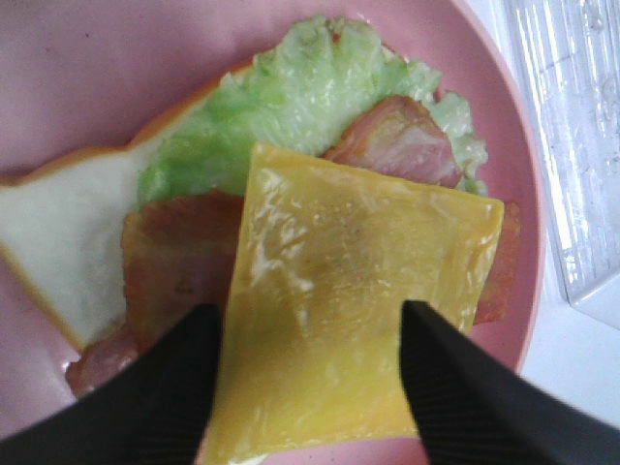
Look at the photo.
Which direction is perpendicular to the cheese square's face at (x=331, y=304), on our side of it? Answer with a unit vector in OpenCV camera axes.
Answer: x=0.43, y=0.12, z=-0.90
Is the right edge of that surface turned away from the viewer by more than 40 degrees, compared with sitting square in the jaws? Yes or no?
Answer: no
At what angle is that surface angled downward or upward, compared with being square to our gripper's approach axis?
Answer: 16 degrees up
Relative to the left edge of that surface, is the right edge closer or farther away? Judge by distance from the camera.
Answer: farther away
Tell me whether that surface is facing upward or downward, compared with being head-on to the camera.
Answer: down
